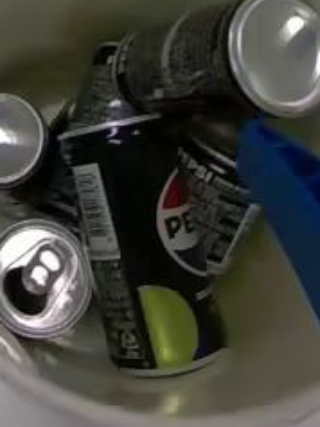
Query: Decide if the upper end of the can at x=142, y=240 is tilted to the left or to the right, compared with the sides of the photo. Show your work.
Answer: Ends: upper x=120, y=122; lower x=166, y=375
Result: Left
